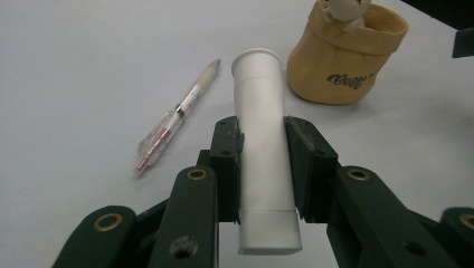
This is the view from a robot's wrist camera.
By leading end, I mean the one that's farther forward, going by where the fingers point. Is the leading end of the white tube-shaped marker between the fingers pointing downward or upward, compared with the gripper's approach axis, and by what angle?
44° up
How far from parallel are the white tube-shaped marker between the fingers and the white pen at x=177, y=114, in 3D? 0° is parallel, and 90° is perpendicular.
24°
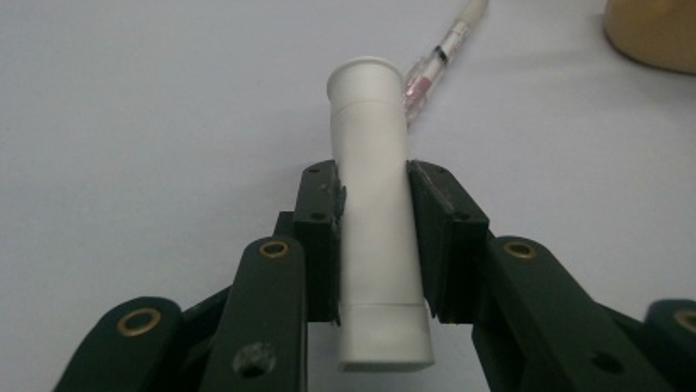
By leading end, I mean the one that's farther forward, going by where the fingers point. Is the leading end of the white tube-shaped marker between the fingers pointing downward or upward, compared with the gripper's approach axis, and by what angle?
51° up
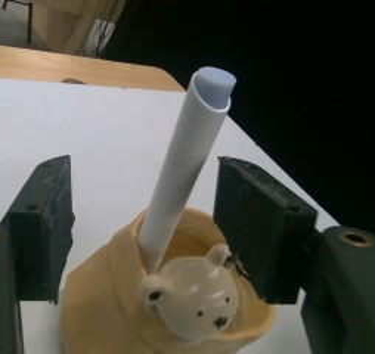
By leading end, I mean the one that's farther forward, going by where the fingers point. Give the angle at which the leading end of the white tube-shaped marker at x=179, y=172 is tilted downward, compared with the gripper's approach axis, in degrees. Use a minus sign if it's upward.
67
